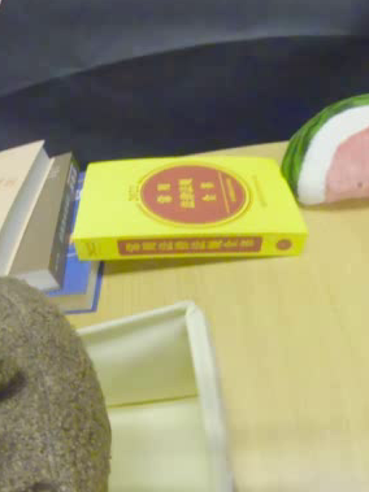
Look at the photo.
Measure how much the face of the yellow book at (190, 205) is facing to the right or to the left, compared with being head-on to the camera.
0°
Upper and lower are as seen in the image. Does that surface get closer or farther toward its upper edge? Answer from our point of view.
Farther
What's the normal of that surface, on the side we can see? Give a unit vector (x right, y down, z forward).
[0.00, -0.71, -0.70]
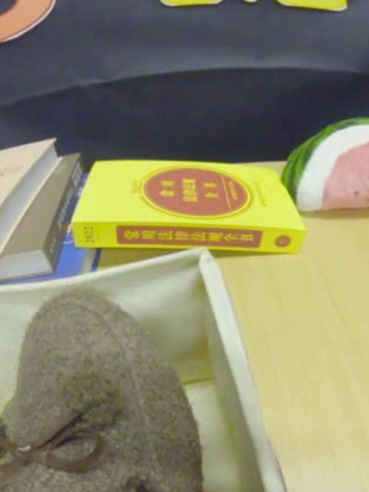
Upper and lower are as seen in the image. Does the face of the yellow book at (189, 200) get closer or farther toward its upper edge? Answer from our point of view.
Farther
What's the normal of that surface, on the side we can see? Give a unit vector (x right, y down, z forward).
[0.07, -0.77, -0.63]
